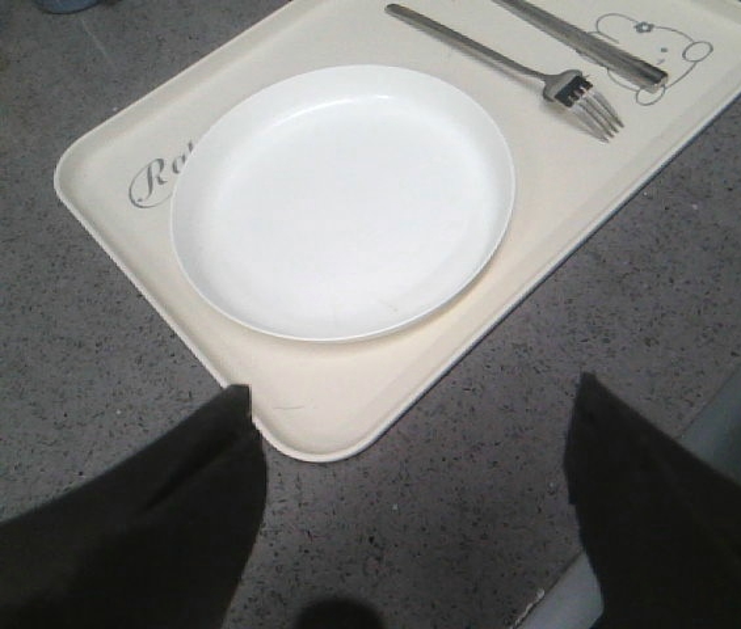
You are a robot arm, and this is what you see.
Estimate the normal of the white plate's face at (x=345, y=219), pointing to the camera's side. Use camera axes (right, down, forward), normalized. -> x=-0.16, y=-0.47, z=-0.87
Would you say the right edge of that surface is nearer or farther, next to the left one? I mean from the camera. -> nearer
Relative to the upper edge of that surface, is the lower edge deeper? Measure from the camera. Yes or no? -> no
